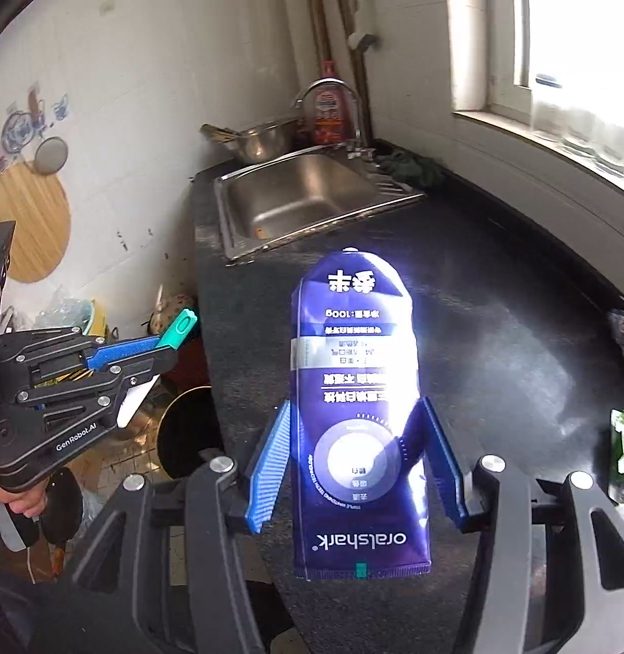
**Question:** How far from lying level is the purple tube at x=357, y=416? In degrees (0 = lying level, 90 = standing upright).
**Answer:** 19°.

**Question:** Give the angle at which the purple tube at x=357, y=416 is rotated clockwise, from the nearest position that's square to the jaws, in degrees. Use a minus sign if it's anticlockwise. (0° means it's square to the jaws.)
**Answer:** -3

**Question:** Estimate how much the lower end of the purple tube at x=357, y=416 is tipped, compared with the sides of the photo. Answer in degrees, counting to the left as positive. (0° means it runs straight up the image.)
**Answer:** -2

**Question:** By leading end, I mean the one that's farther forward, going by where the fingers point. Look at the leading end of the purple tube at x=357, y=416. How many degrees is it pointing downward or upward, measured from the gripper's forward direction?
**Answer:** 55° upward.

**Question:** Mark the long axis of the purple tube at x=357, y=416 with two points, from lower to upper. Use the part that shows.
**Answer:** x=363, y=580 and x=352, y=249

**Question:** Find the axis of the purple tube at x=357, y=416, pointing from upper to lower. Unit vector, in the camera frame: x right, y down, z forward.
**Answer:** x=-0.02, y=0.94, z=-0.35

